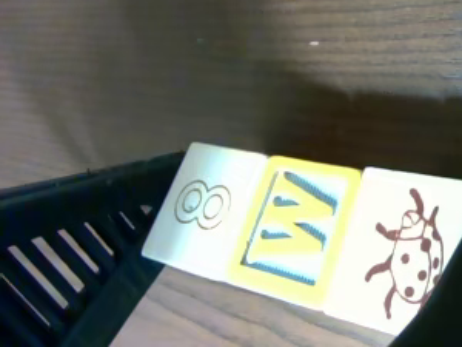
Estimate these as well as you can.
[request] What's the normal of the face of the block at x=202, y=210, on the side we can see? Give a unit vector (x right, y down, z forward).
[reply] [-0.74, -0.13, -0.66]
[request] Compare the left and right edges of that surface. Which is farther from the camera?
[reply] The left edge.
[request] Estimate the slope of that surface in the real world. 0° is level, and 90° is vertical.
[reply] 24°.
